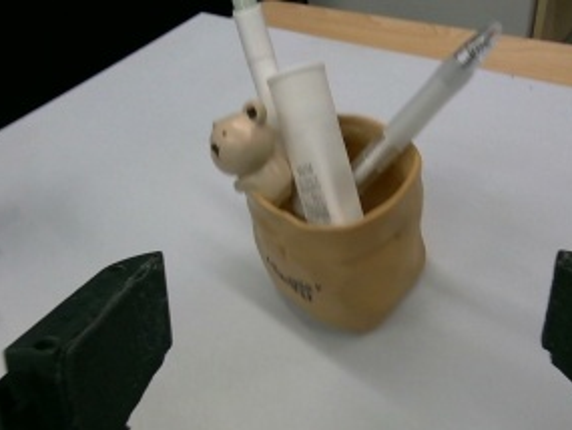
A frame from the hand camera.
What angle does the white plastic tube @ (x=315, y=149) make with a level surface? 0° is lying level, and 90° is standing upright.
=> 49 deg
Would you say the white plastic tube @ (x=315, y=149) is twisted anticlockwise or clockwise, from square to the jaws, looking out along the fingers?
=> anticlockwise
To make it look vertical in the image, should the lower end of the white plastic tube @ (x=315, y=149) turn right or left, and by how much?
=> turn it left by 15 deg
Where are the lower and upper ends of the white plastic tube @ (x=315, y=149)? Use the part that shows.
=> (x=335, y=227) and (x=294, y=66)
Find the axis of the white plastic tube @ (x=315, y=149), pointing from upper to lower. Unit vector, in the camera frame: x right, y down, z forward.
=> [0.26, 0.96, 0.04]
